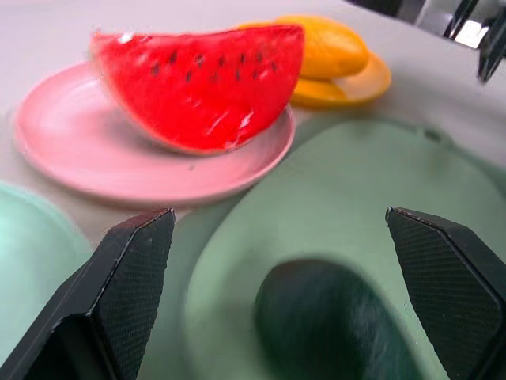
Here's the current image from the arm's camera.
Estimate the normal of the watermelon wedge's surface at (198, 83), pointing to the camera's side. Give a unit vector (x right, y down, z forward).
x=0.50, y=0.33, z=-0.80
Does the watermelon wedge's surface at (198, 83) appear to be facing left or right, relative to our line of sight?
Right
